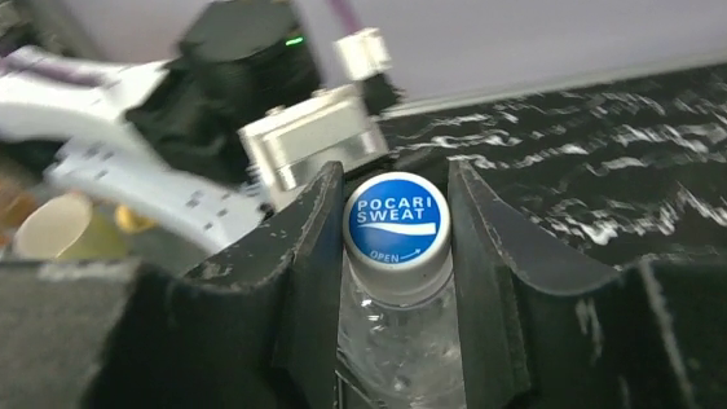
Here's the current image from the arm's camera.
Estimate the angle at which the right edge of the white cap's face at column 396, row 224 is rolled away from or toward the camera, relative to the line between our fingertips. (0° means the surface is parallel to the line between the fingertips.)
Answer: toward the camera by 7°
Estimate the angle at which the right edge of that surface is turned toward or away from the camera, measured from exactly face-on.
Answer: toward the camera by 9°
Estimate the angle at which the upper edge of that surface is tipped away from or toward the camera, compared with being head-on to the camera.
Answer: away from the camera by 24°
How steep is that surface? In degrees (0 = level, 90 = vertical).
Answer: 4°
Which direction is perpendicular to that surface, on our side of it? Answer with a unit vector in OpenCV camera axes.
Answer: x=-0.20, y=-0.44, z=-0.87
